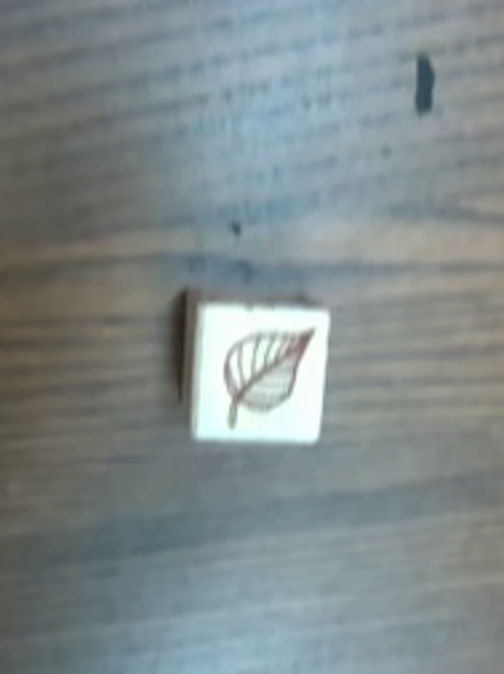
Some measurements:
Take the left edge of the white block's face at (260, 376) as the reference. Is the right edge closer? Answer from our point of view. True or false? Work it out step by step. Normal (right, down, forward): [0.13, 0.16, -0.98]
Result: false
